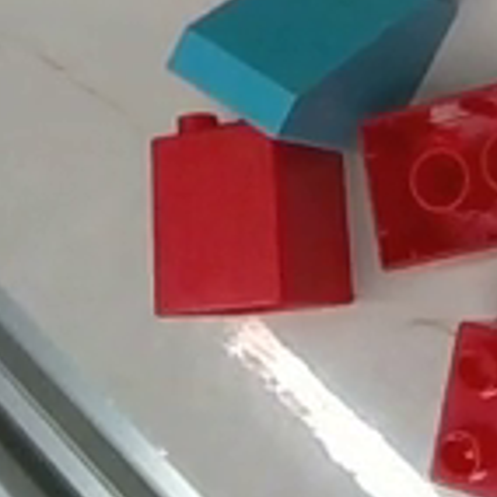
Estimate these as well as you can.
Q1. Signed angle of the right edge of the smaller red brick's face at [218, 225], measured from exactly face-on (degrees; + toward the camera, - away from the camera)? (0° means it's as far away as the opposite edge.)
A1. 33

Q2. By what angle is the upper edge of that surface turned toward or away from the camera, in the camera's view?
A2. 1 deg away from the camera.

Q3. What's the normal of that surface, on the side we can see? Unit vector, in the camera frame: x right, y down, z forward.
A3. [-0.53, 0.00, -0.85]

